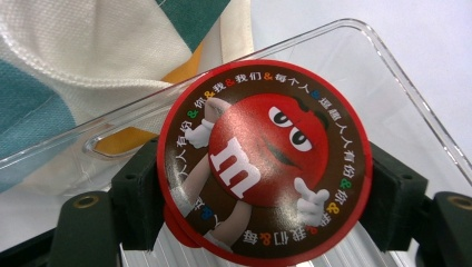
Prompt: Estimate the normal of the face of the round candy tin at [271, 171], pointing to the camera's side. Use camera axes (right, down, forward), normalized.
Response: x=0.02, y=-0.24, z=-0.97

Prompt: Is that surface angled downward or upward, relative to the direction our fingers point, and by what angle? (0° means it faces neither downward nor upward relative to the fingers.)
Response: 32° up.

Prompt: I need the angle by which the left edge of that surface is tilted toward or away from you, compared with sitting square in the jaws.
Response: 0°.

